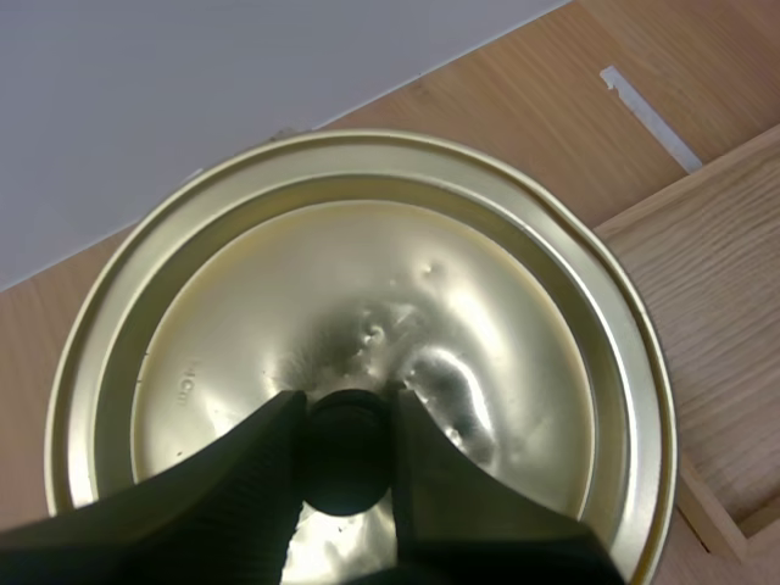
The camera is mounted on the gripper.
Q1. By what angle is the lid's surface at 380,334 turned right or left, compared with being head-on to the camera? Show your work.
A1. Normal (right, down, forward): (-0.06, -0.05, -1.00)
Result: left by 5°

